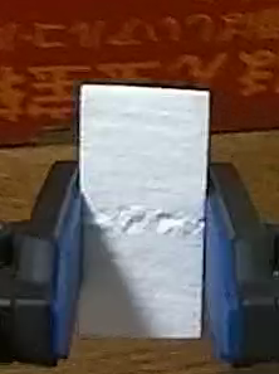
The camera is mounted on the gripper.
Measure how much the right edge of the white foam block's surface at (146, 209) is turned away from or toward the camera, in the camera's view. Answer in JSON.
{"direction": "none", "degrees": 0}
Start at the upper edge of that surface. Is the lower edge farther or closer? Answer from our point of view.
Farther
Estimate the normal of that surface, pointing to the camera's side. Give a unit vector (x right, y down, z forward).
(-0.01, 0.17, -0.99)
